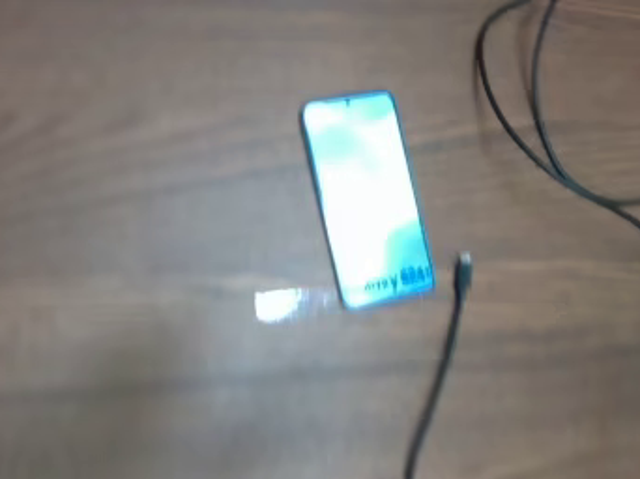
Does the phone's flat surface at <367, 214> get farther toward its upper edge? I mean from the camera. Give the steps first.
Normal (right, down, forward): x=0.17, y=-0.14, z=-0.97
Result: Yes
